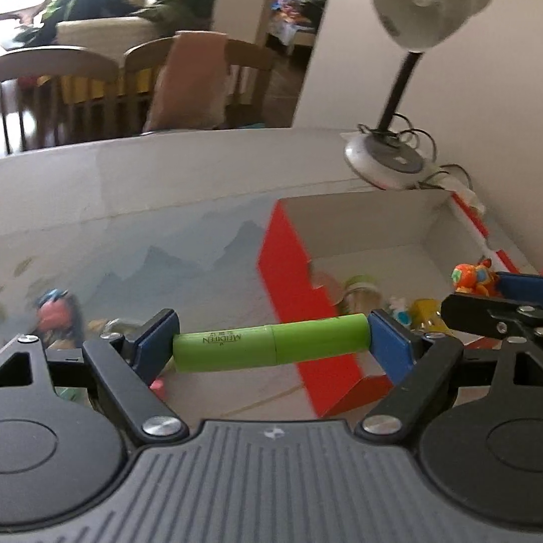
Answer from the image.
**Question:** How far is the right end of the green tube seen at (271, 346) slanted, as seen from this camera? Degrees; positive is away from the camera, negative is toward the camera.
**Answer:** 6

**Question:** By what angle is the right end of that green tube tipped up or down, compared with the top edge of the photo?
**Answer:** Up by 7 degrees

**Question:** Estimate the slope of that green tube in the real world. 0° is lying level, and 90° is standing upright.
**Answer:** 11 degrees

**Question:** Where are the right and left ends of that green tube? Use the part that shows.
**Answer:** (369, 331) and (173, 356)

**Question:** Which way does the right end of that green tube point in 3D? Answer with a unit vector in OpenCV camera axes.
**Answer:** (0.99, -0.11, 0.11)

